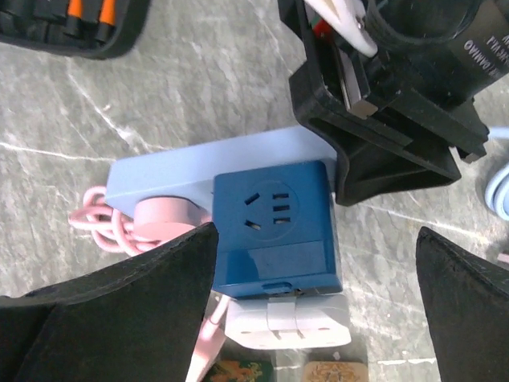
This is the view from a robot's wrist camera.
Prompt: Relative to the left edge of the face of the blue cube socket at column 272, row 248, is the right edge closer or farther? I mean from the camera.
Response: closer

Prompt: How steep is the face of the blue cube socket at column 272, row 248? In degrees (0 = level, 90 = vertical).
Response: 27 deg

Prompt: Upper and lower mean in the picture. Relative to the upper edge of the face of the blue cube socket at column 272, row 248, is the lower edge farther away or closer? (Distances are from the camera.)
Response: closer

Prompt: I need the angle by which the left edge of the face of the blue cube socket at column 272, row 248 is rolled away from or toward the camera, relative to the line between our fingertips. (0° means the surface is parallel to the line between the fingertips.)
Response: away by 7 deg

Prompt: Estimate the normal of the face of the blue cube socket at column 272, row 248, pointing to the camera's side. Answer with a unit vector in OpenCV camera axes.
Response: [-0.32, -0.42, -0.85]

